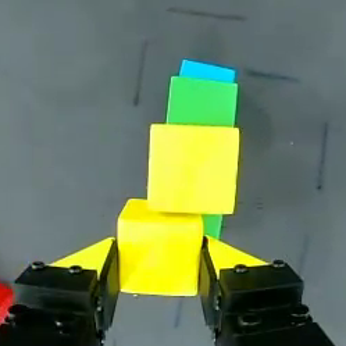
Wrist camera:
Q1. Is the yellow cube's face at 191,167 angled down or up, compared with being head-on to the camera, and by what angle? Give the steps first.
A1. Normal (right, down, forward): x=-0.05, y=0.14, z=-0.99
Result: 7 degrees down.

